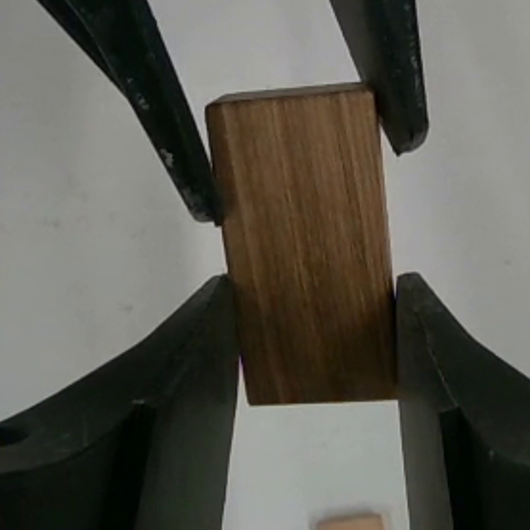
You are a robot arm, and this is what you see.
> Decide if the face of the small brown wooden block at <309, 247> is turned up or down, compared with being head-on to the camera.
Down.
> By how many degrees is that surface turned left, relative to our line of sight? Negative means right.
7
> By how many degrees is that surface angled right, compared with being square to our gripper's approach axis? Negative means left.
-4
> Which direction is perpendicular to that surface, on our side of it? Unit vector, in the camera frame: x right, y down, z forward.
x=-0.17, y=0.33, z=-0.93
